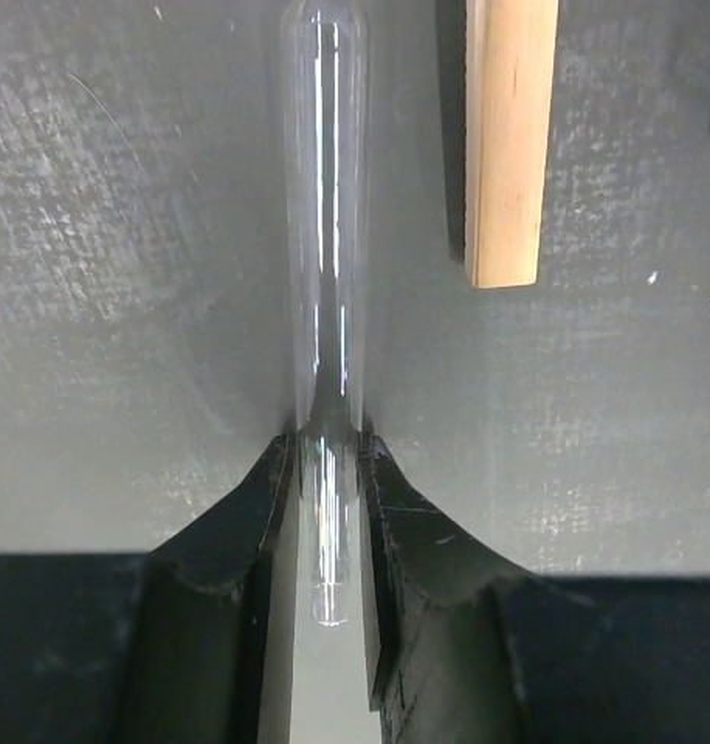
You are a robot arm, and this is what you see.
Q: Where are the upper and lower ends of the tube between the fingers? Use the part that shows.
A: [323, 0] and [330, 625]
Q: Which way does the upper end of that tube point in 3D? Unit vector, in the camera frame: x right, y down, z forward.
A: x=0.01, y=-0.86, z=-0.51
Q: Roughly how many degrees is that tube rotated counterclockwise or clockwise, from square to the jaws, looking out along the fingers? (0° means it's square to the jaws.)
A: 0°
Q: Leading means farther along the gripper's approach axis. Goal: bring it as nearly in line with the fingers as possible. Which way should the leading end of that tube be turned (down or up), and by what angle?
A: turn it 71° down
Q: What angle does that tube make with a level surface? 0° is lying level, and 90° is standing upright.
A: 1°
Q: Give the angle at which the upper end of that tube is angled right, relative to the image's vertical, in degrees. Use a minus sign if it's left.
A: -1
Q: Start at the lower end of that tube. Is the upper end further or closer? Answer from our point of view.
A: closer
